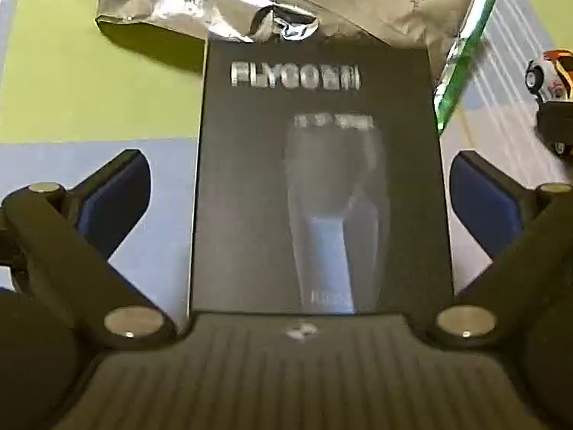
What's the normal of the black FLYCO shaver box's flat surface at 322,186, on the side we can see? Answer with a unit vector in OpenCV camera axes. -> [-0.01, -0.27, -0.96]
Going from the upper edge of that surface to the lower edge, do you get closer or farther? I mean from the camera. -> closer
